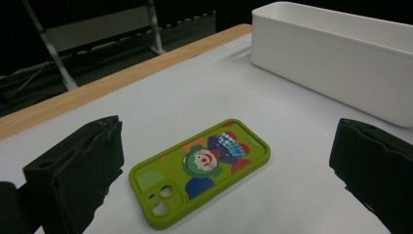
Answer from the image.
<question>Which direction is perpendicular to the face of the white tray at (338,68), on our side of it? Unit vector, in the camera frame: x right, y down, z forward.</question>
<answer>x=-0.73, y=0.52, z=-0.44</answer>
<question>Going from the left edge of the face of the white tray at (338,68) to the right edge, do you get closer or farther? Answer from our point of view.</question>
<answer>Closer</answer>
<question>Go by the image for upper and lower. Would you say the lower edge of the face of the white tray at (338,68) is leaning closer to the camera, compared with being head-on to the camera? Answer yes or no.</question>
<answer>No</answer>
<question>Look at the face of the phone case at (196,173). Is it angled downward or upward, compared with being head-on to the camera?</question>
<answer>Upward</answer>
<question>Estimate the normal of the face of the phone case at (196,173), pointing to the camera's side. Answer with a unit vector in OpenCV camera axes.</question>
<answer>x=-0.03, y=-0.74, z=-0.67</answer>
